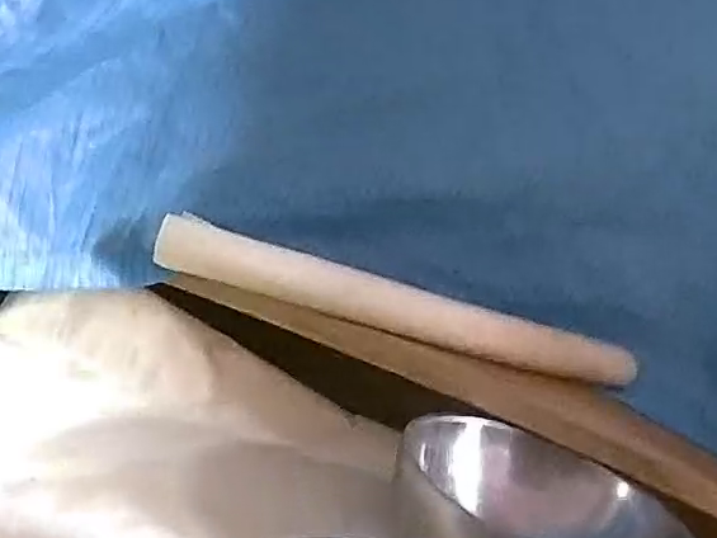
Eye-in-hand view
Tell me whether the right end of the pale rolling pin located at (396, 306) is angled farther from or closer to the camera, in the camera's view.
Farther from the camera

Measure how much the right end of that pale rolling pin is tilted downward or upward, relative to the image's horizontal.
16° downward

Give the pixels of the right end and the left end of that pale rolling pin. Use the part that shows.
(633, 382) and (155, 243)

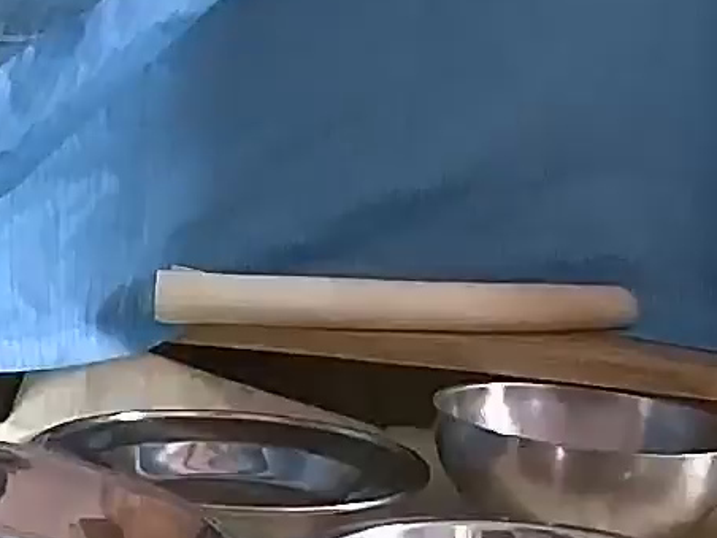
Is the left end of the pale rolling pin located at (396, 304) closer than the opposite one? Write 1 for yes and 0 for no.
1

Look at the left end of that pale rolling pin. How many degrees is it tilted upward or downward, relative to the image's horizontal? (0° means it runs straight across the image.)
2° upward

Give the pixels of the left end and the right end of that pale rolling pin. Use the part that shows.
(154, 299) and (636, 316)

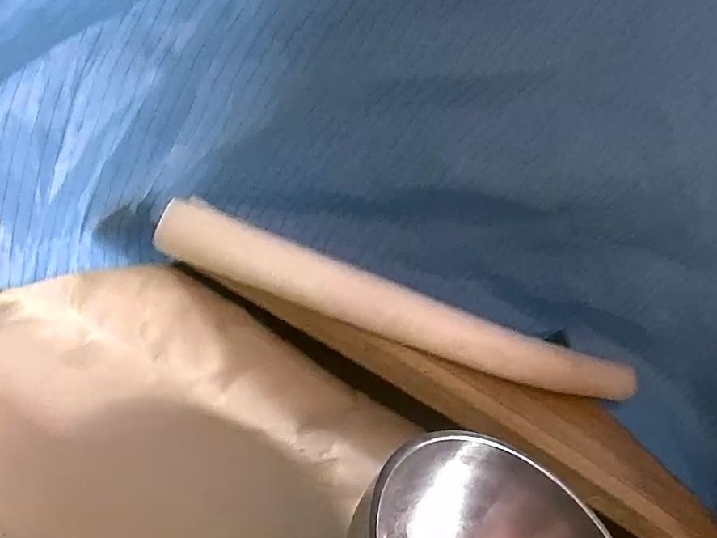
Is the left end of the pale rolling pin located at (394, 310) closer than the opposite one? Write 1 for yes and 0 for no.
1

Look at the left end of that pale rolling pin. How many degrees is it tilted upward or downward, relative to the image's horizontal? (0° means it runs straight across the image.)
20° upward

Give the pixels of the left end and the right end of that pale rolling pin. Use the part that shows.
(154, 233) and (629, 404)

